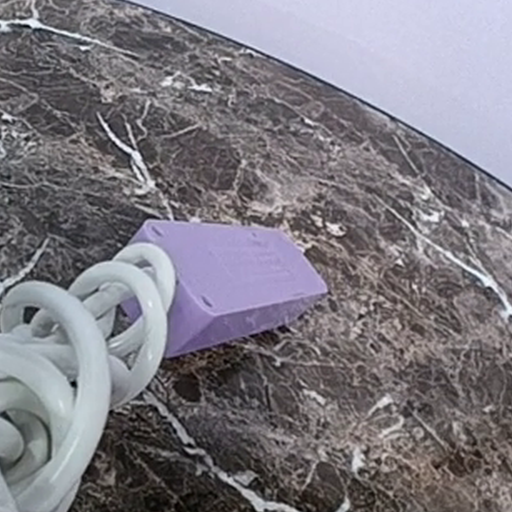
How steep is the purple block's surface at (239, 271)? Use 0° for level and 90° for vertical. 30 deg
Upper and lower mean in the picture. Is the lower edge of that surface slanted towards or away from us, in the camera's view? towards
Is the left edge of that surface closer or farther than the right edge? closer
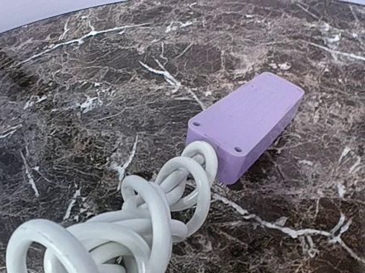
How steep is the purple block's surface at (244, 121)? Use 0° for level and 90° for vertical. 25 deg
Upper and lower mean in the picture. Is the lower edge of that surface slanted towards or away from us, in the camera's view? towards
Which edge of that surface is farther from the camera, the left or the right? right
